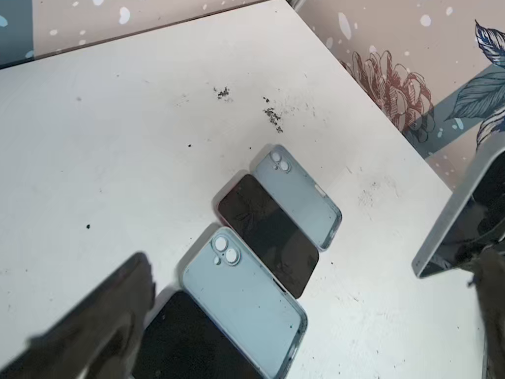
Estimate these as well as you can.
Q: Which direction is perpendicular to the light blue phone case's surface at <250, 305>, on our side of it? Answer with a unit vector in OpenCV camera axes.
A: [0.45, -0.40, -0.80]
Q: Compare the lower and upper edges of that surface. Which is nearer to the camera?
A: Lower
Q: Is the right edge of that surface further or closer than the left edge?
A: Further
